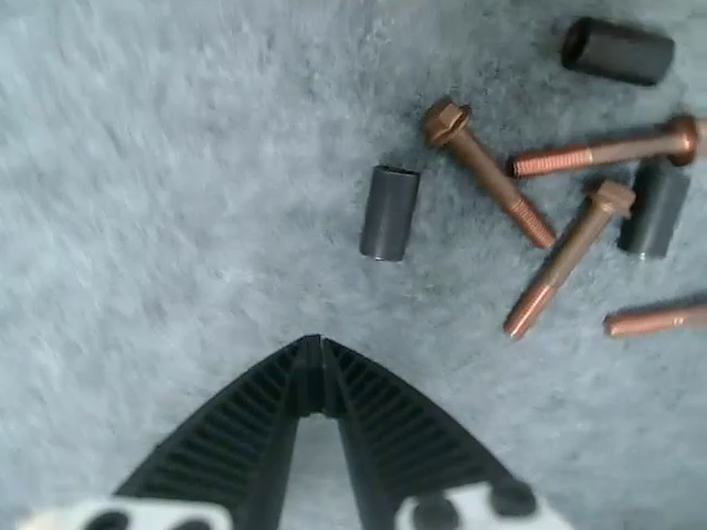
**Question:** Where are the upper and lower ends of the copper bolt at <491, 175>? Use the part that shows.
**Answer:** <432, 106> and <551, 246>

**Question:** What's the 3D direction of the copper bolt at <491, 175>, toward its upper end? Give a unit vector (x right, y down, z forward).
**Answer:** [-0.69, -0.63, -0.37]

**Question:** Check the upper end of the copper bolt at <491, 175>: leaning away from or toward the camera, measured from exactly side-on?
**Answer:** toward

